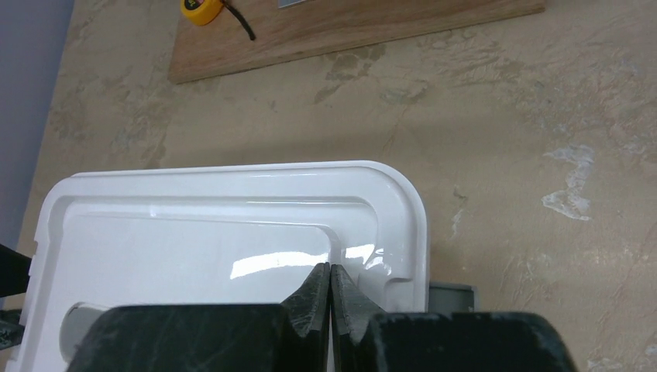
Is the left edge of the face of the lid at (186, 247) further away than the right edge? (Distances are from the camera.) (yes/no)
Yes.

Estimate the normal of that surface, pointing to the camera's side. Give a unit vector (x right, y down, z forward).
x=-0.41, y=-0.20, z=-0.89

